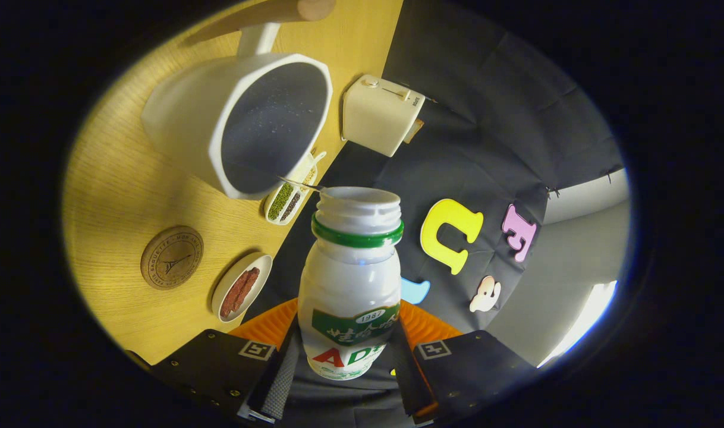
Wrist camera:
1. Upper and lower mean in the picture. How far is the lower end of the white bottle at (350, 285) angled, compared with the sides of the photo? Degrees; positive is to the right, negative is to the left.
-9
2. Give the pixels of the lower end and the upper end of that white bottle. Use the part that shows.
(333, 379) and (363, 187)
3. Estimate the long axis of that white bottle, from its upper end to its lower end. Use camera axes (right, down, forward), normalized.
x=-0.12, y=0.99, z=0.06
